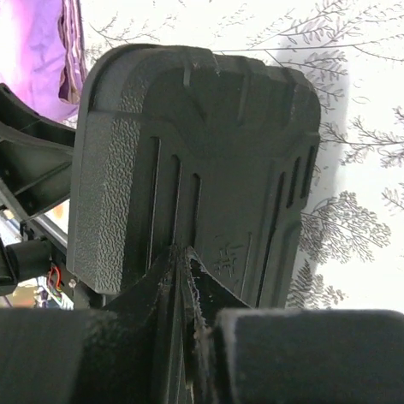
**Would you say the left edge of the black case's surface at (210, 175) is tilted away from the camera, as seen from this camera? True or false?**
false

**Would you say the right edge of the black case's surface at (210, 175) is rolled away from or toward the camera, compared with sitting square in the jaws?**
away from the camera

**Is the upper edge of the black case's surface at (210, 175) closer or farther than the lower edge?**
closer

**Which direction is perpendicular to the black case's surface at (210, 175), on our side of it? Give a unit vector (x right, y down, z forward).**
[0.71, 0.24, -0.66]

